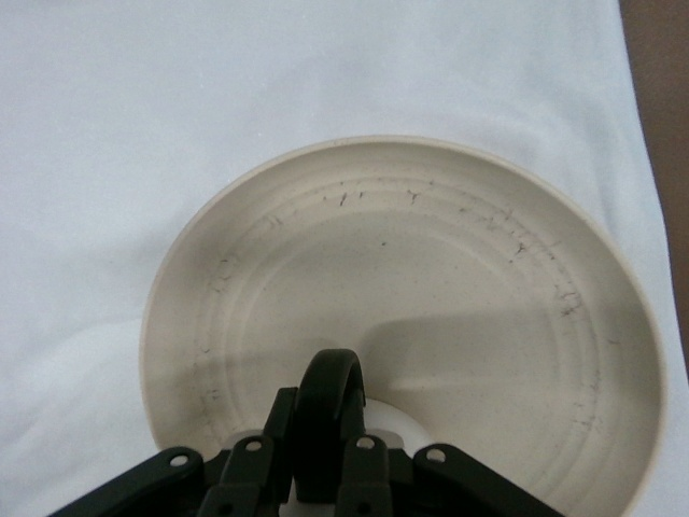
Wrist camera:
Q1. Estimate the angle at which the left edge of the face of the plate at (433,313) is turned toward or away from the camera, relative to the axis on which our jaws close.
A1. Away from the camera by 10 degrees

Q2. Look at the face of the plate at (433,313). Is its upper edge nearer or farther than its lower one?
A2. Nearer

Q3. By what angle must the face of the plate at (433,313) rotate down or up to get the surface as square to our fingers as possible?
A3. Turn it up by 5 degrees

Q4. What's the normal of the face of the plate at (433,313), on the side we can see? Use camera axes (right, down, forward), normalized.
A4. [-0.16, 0.20, -0.97]

